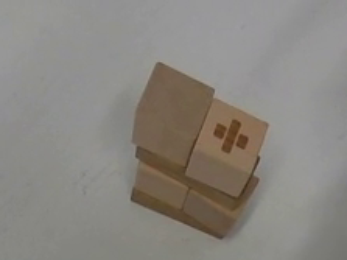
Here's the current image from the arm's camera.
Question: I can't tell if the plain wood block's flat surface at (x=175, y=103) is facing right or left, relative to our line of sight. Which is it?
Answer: Right

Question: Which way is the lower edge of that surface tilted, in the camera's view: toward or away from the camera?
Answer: Toward

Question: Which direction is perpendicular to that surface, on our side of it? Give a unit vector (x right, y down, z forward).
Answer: x=0.19, y=-0.52, z=-0.83

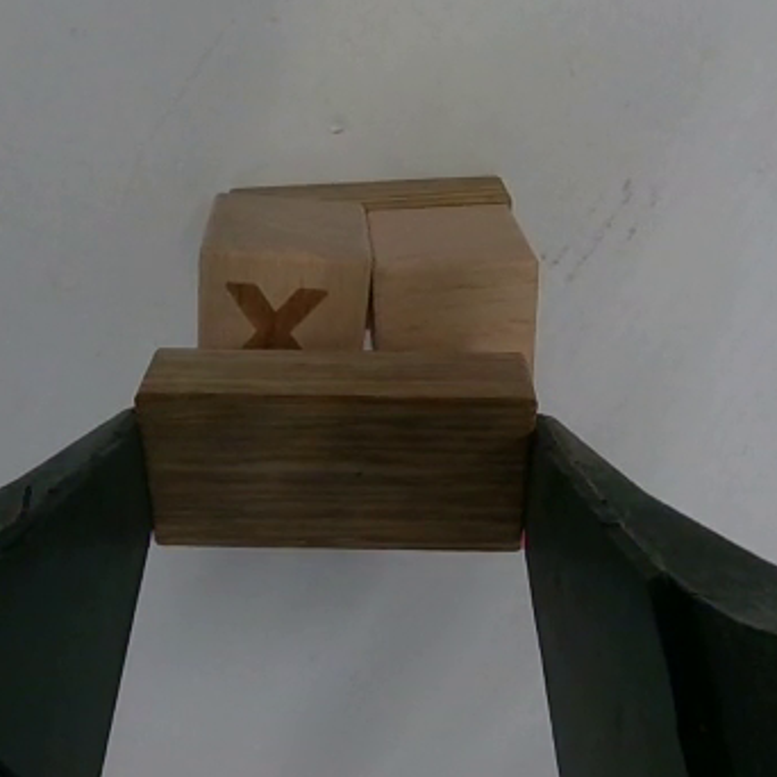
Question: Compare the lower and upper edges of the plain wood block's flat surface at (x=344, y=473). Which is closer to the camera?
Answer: Upper

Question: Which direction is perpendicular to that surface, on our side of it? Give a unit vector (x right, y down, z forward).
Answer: x=-0.01, y=0.52, z=-0.85

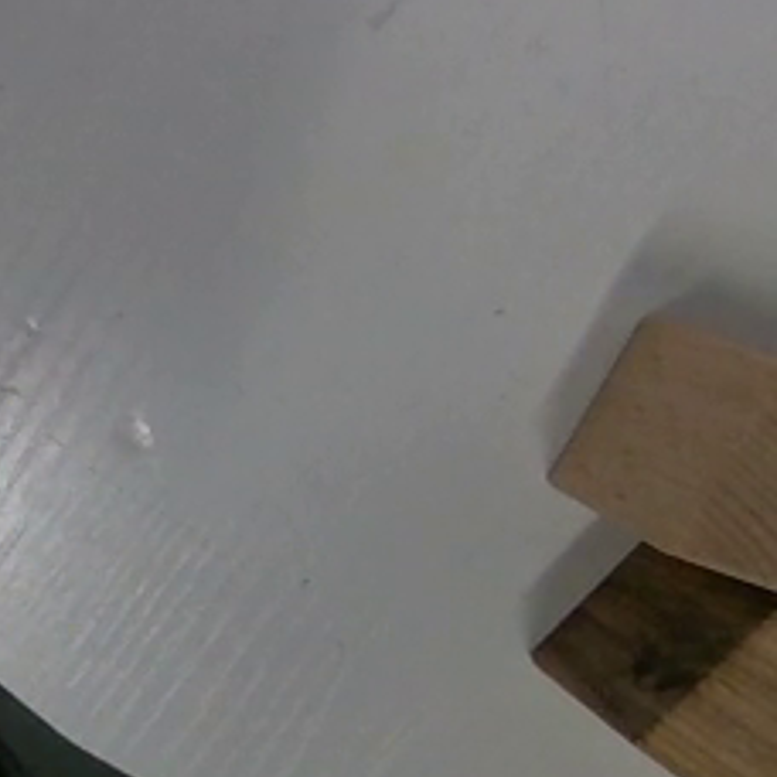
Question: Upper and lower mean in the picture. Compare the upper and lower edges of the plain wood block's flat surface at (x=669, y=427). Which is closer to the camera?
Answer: Lower

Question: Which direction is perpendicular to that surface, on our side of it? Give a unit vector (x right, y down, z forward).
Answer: x=-0.75, y=-0.33, z=-0.58

